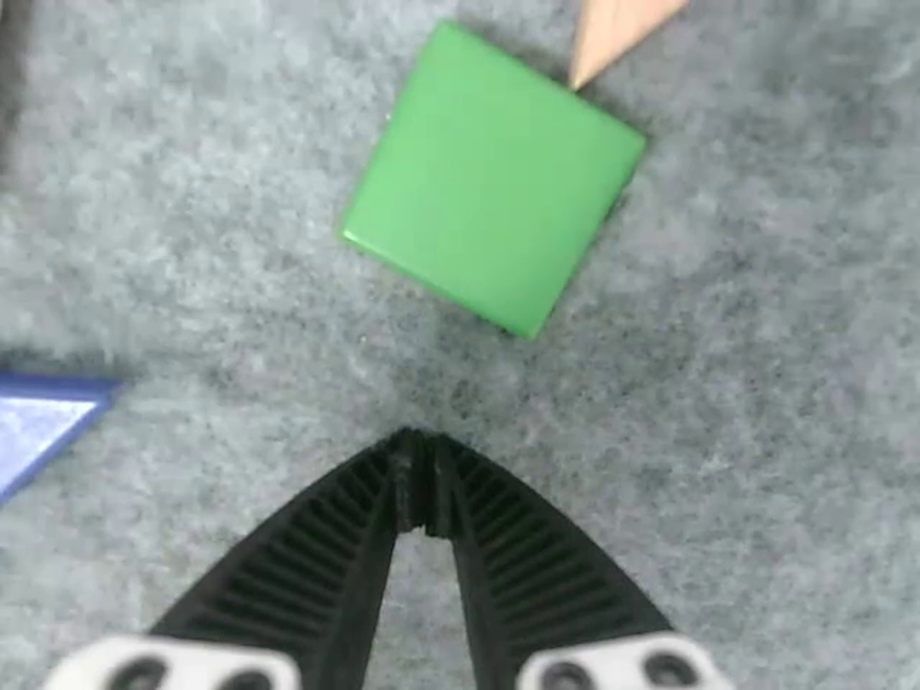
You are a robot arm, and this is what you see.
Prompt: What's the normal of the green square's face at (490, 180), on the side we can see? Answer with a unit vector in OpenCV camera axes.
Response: (0.03, 0.27, -0.96)

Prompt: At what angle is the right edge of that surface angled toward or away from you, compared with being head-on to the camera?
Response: 5 degrees away.

